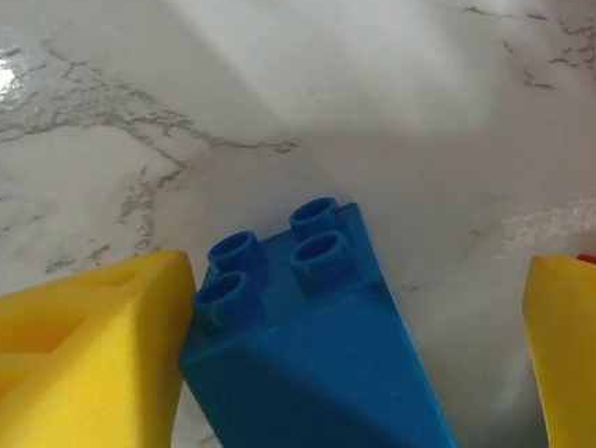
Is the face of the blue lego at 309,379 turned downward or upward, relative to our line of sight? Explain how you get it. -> Normal (right, down, forward): x=-0.05, y=0.38, z=-0.92
Result: Downward
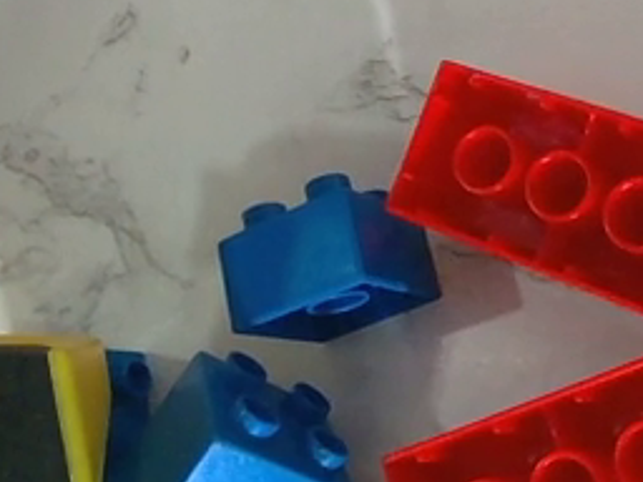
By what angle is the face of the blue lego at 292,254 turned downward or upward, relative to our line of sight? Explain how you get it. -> Normal (right, down, forward): x=-0.56, y=-0.16, z=-0.81
Result: Upward by 11°
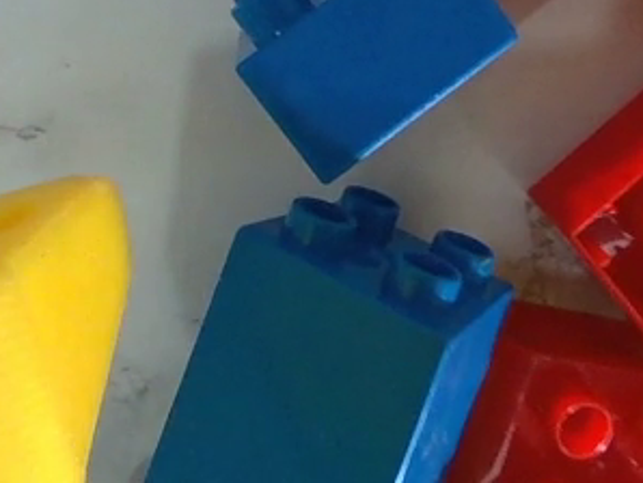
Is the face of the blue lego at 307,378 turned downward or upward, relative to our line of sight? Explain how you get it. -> Normal (right, down, forward): x=-0.45, y=0.14, z=-0.88
Result: Downward
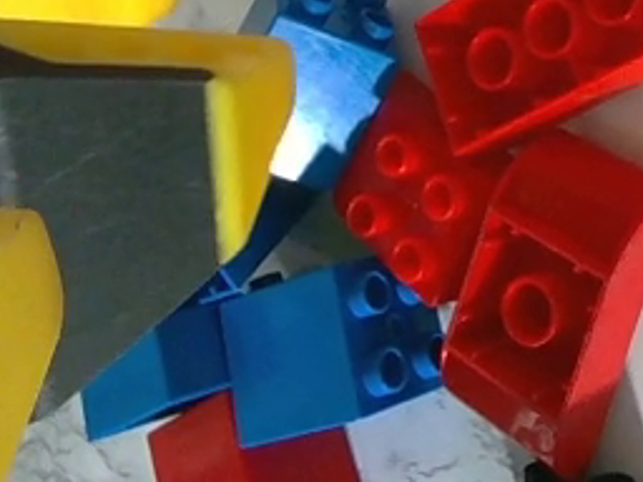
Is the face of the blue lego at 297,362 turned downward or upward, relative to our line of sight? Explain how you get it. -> Normal (right, down, forward): x=-0.70, y=0.08, z=-0.71
Result: Downward
